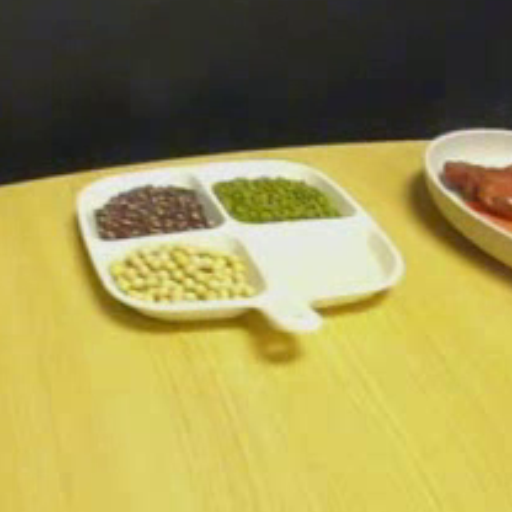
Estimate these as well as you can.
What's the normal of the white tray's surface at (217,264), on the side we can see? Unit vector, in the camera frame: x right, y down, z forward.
(0.00, -0.84, -0.54)
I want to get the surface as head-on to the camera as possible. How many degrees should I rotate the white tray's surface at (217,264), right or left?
turn it 4° right
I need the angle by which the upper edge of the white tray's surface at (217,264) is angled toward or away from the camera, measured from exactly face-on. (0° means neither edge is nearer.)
57° away
